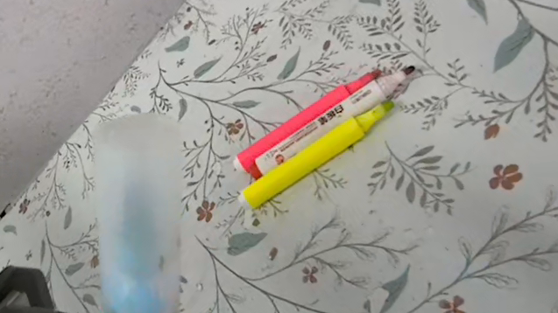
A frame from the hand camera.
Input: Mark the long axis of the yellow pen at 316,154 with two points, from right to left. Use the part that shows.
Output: 393,104 and 245,201
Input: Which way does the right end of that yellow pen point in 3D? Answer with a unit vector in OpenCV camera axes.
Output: (0.83, -0.54, -0.11)
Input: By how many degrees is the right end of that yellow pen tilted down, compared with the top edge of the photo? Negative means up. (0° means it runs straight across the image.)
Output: -33
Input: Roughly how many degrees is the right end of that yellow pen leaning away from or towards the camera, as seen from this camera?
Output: Towards by 4°.
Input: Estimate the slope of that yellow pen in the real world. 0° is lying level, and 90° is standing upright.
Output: 1°.
